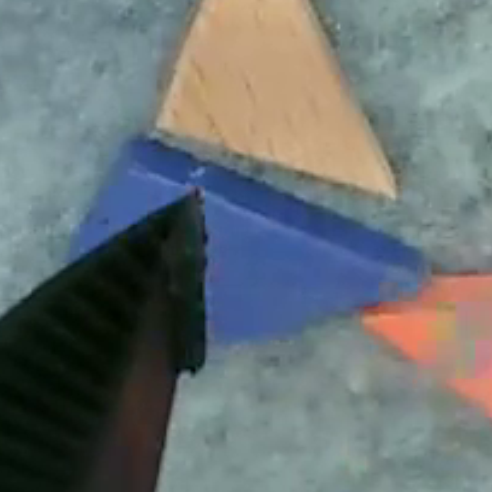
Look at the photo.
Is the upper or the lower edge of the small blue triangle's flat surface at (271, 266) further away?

lower

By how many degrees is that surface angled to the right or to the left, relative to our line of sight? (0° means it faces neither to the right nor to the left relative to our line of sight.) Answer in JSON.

{"direction": "right", "degrees": 1}

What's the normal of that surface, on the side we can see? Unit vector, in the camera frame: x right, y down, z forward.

x=0.00, y=0.64, z=-0.77

